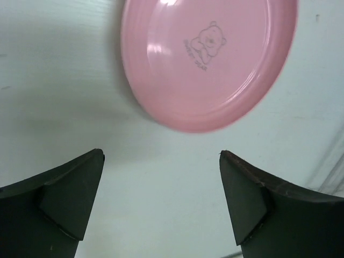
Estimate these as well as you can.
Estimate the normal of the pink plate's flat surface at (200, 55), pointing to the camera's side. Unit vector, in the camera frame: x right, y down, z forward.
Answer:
x=0.40, y=0.47, z=-0.79
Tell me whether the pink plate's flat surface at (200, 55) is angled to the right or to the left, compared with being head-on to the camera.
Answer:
Right
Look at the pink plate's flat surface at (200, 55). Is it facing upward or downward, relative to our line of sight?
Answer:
Down
